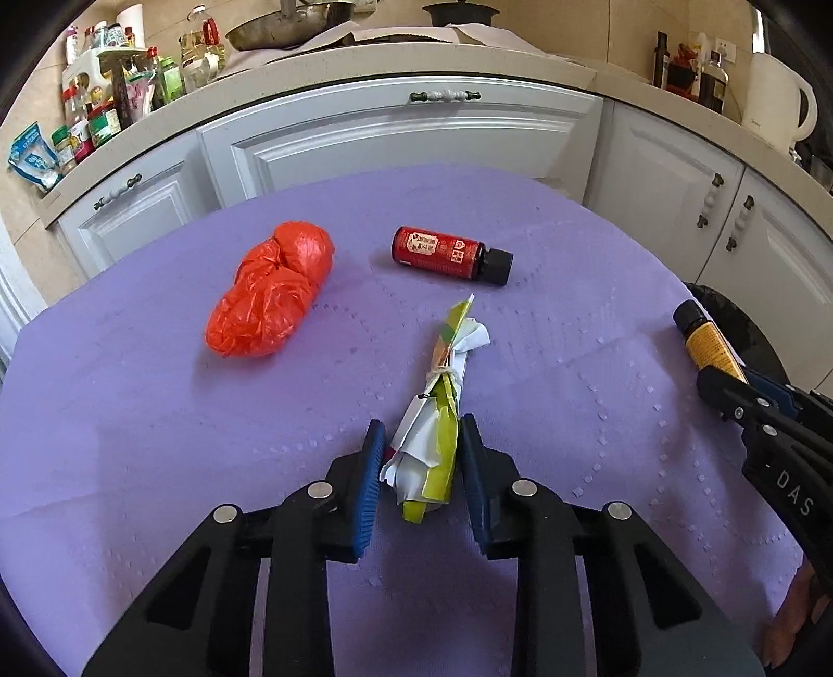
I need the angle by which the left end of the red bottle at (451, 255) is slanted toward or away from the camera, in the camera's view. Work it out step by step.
Ends: left (393, 241); right (509, 272)
Axis, right to left (right, down, forward): [-0.94, -0.30, 0.18]
Result: 9° away
